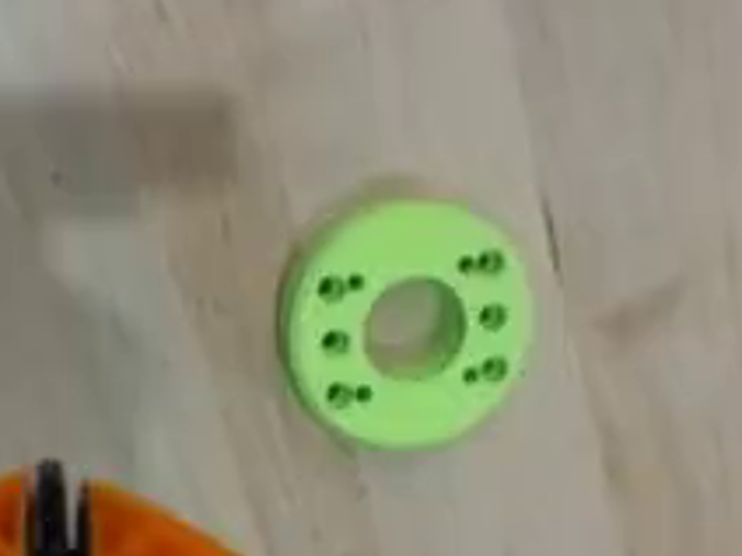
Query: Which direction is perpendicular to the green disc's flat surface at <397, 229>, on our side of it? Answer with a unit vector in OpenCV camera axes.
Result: [0.35, 0.14, -0.92]
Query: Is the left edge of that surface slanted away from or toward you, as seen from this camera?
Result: toward
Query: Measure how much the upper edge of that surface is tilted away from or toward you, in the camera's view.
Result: toward by 6 degrees
